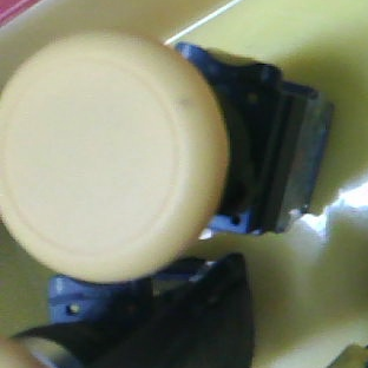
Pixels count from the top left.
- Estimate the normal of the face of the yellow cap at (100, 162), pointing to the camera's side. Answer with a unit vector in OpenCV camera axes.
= (-0.45, 0.09, -0.89)
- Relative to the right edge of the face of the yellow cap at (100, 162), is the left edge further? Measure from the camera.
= yes
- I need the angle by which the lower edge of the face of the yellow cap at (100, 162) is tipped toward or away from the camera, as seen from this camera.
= away by 4 degrees
